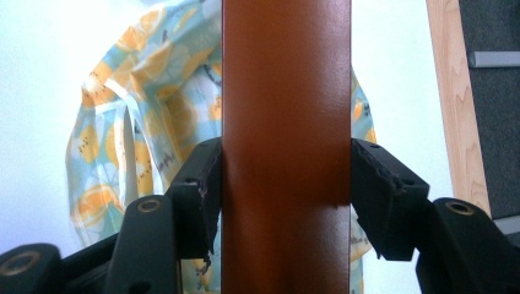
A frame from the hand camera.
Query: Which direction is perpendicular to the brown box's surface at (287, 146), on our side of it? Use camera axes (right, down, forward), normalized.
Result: x=0.03, y=-0.02, z=-1.00
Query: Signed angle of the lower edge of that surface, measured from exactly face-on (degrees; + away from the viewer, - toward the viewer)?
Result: -1
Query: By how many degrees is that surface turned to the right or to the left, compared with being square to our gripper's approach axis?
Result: To the right by 1 degree.
